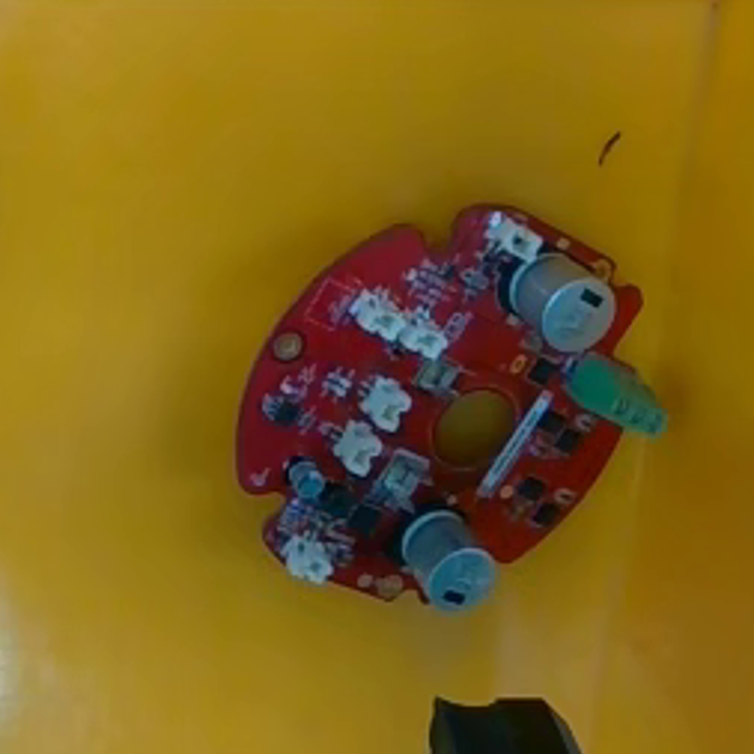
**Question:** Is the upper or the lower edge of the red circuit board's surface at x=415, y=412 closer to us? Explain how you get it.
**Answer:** Normal (right, down, forward): [0.40, 0.45, -0.80]
Result: Upper.

